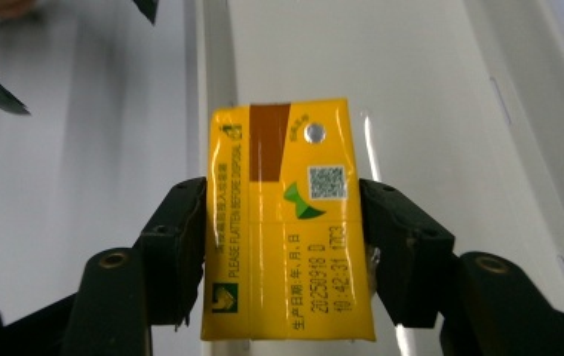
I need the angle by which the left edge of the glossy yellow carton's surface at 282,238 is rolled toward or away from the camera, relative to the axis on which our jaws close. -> 5° away.
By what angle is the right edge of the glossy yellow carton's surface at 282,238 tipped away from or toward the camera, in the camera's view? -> 1° away.
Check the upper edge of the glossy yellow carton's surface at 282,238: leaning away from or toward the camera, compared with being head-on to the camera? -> Away.
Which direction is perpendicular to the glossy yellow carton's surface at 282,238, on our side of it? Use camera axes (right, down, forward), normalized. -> [0.01, -0.32, -0.95]
